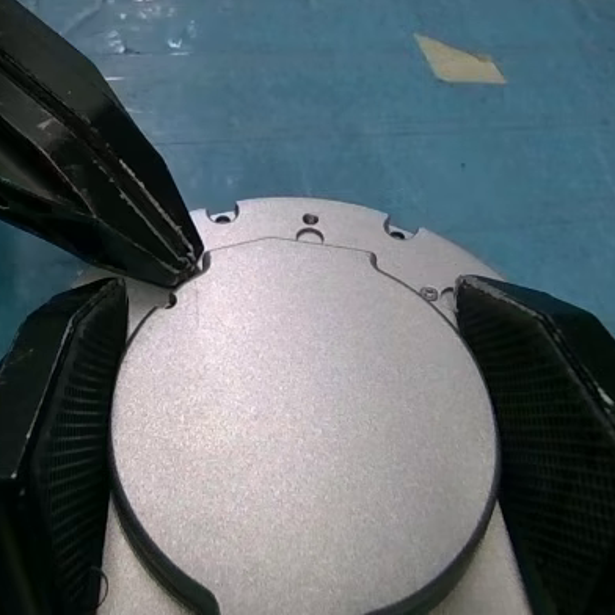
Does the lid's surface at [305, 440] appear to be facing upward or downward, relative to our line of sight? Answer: upward
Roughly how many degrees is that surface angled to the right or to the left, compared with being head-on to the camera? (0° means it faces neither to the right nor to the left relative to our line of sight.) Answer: 7 degrees to the right
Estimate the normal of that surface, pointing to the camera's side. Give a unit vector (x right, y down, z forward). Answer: x=0.11, y=-0.59, z=-0.80
